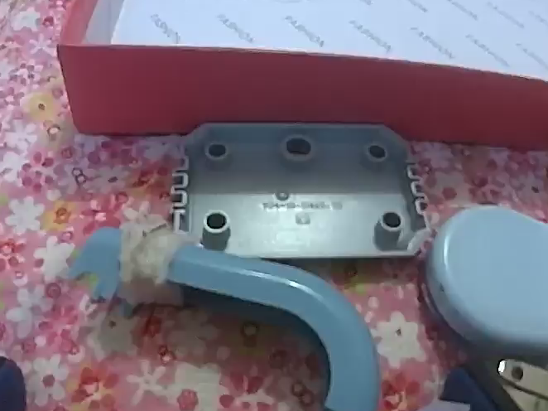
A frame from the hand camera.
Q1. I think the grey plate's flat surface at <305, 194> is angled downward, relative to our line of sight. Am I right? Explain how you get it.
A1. Normal (right, down, forward): [0.05, -0.54, -0.84]
Result: nope

